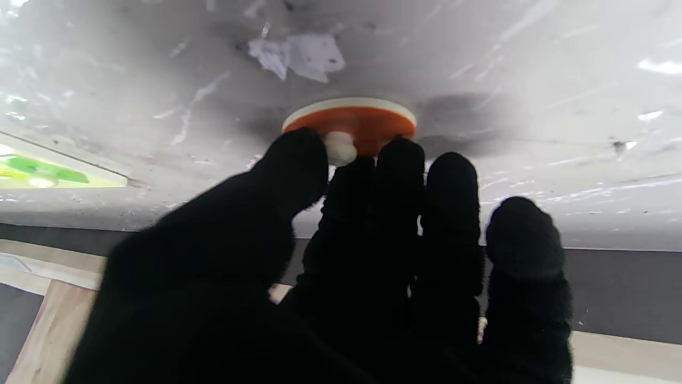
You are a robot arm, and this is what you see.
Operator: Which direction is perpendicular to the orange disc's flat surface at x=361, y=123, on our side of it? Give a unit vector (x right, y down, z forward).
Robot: x=-0.06, y=0.94, z=-0.33
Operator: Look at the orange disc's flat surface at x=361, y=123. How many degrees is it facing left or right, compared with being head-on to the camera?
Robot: 4 deg left
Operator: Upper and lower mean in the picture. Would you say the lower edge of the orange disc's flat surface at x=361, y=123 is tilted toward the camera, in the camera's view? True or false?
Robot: false
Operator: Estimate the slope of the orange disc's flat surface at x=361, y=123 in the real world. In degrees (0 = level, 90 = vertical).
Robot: 3 deg
